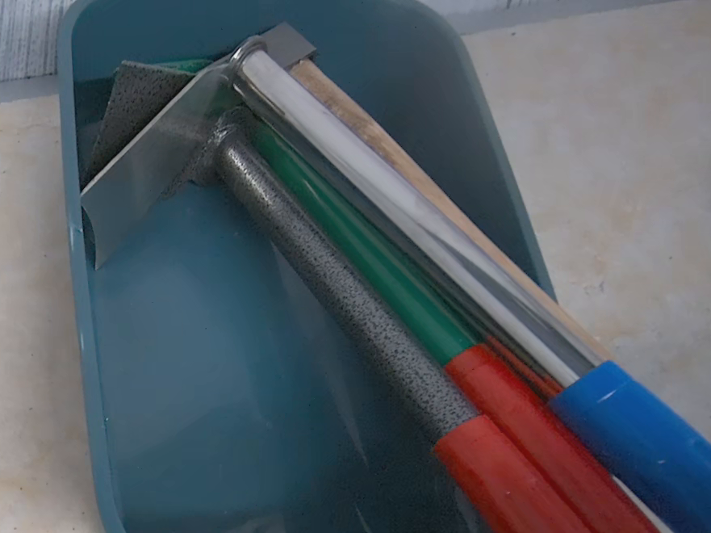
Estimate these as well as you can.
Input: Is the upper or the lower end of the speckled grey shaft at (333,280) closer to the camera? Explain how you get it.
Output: Ends: upper (214,137); lower (456,428)
Axis, lower to upper (right, down, forward): [-0.61, -0.70, 0.37]
Result: lower
